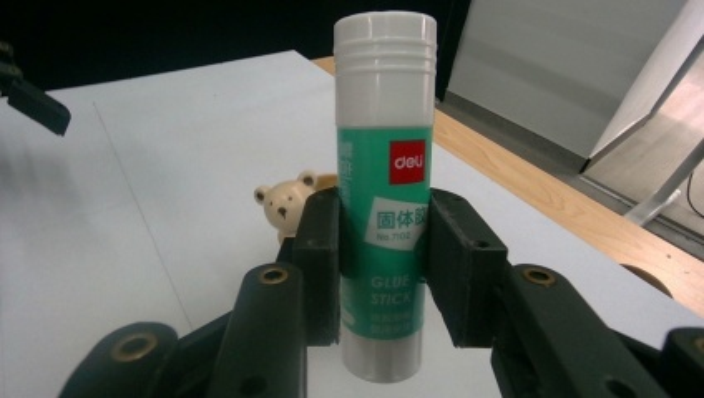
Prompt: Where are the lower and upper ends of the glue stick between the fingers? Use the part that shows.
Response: column 380, row 381 and column 387, row 12

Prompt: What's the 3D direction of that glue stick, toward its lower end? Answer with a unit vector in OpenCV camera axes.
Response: x=0.00, y=0.98, z=0.20

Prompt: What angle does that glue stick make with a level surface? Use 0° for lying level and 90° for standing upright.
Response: 59 degrees

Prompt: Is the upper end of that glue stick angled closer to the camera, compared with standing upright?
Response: no

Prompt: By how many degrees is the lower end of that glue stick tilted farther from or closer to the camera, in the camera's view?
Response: farther by 14 degrees

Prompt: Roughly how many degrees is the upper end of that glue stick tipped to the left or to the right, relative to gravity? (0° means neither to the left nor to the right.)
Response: left by 11 degrees

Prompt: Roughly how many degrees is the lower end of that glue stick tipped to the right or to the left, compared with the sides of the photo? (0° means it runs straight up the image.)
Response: left by 1 degree

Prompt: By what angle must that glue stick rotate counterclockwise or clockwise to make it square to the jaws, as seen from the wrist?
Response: 0 degrees

